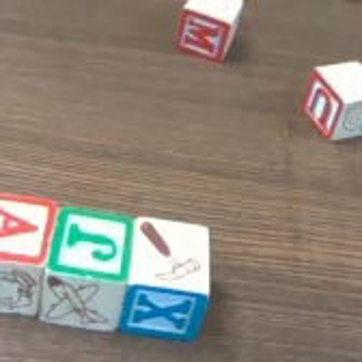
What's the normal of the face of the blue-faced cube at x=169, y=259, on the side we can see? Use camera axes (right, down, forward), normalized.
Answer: (0.18, -0.66, -0.72)
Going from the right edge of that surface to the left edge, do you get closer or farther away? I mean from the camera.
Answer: closer
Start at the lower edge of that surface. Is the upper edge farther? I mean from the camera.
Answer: yes
